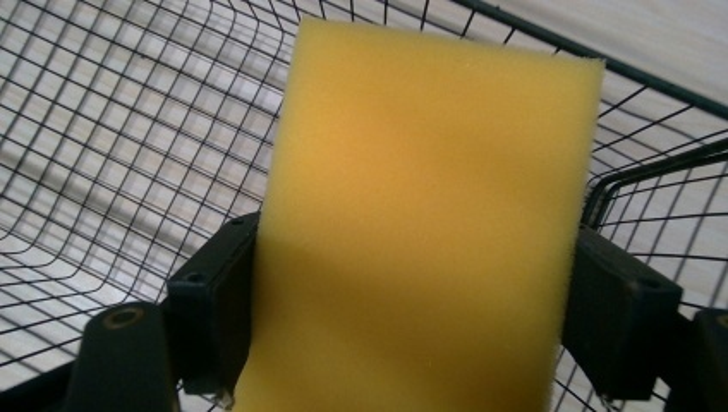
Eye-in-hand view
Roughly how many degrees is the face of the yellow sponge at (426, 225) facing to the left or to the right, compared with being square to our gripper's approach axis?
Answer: 5 deg left
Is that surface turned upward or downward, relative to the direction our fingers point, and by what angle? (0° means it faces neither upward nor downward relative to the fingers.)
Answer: 16 deg up
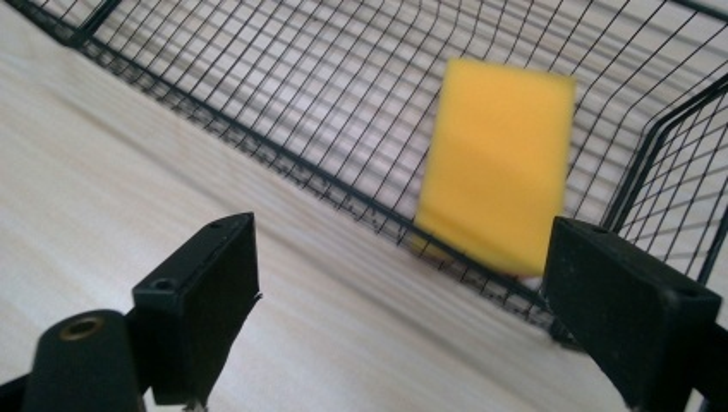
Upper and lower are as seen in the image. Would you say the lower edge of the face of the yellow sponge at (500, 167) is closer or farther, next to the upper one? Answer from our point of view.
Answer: closer
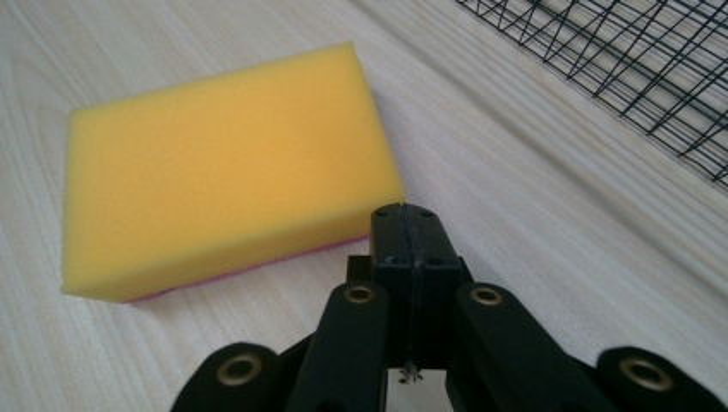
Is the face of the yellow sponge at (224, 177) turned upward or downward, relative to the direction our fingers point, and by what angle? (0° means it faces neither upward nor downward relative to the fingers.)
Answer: 39 deg up
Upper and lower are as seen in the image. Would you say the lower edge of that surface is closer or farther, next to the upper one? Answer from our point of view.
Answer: closer
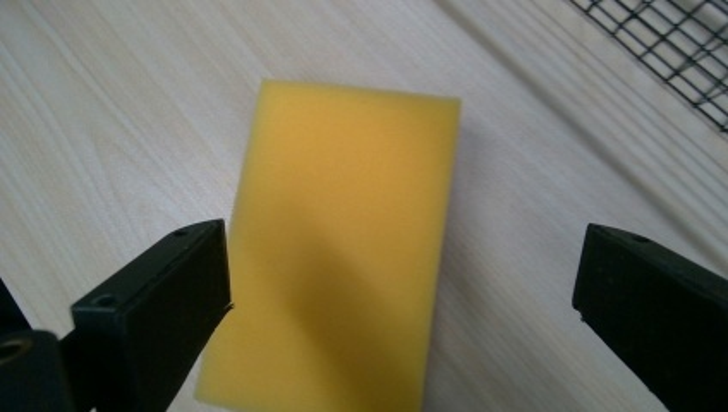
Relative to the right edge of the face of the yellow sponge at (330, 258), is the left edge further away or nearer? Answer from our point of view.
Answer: further away
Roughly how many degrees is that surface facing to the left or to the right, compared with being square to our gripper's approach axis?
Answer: 8 deg left
